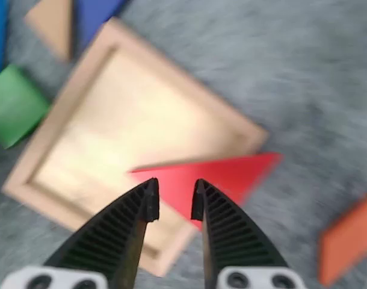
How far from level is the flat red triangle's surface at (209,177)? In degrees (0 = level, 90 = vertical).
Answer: 1 degree.
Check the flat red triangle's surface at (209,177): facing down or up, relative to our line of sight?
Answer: Down.
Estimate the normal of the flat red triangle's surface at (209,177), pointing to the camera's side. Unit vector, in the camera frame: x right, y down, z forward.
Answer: x=0.03, y=0.16, z=-0.99
